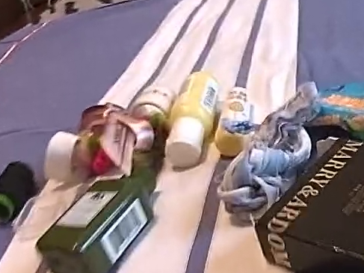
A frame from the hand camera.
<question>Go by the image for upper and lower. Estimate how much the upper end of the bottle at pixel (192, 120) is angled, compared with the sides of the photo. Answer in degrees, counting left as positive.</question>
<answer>-15</answer>
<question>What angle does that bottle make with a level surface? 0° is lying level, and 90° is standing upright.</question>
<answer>14 degrees.</answer>
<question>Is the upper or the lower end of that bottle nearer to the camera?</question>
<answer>The lower end.</answer>
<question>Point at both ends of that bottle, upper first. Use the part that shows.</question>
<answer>(206, 71) and (180, 169)</answer>
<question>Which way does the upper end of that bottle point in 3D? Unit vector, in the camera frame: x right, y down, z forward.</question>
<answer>[0.20, -0.72, 0.66]</answer>
